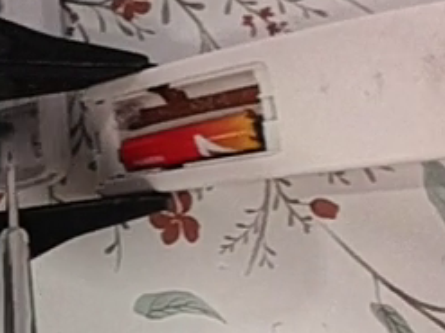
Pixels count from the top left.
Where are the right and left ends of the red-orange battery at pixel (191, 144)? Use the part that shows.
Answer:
(262, 130) and (120, 158)
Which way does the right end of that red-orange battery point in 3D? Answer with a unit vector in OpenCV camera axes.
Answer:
[0.87, -0.15, -0.47]
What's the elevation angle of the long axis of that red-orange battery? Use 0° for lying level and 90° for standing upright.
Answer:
5 degrees
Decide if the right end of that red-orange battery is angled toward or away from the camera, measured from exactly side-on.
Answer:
Toward
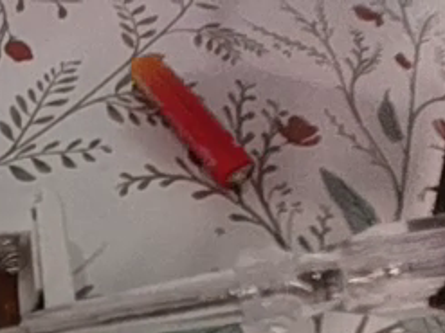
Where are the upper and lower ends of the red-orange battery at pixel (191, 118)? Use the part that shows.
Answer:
(137, 57) and (241, 182)
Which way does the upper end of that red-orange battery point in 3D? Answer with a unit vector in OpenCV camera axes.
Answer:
[-0.53, -0.71, 0.45]
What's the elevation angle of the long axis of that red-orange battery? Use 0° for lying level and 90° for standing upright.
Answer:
1 degree
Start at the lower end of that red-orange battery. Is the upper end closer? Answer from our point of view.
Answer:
No
